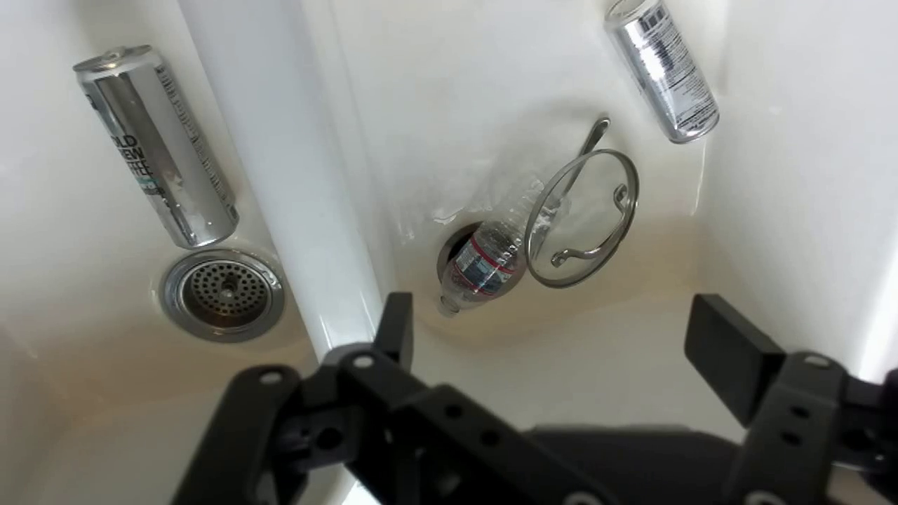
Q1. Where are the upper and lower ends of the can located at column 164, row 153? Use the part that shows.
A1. column 109, row 49 and column 213, row 243

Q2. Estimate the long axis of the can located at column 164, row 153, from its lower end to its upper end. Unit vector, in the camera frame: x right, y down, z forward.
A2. x=-0.16, y=-0.79, z=-0.59

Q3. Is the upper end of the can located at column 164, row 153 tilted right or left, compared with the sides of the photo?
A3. Left

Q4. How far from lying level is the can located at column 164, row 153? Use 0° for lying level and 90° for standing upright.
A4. 4 deg

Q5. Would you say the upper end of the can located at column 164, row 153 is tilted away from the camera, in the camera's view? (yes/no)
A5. No

